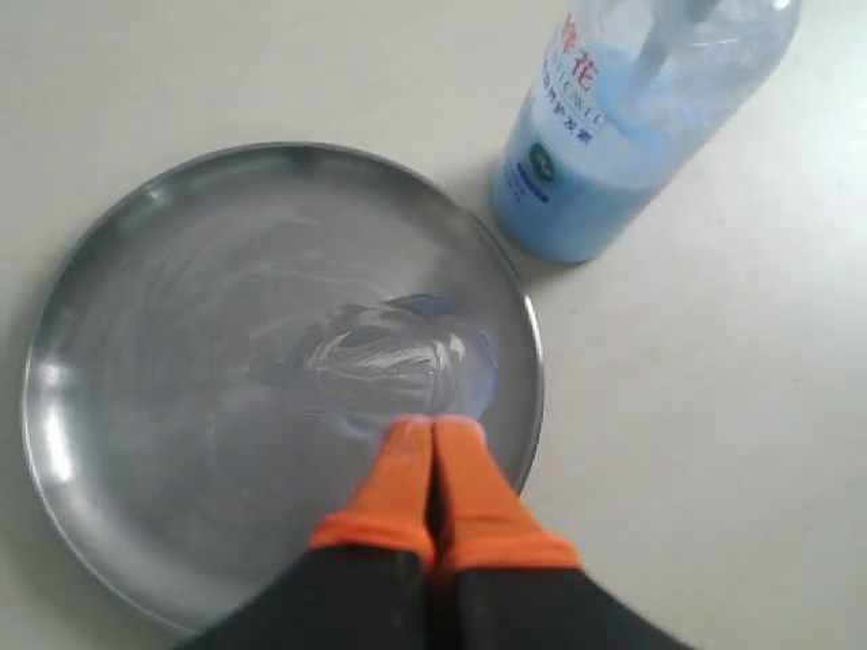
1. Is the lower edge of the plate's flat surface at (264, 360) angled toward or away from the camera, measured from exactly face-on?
Toward.
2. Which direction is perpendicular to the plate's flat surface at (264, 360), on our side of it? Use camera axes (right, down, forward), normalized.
(0.16, -0.28, -0.94)
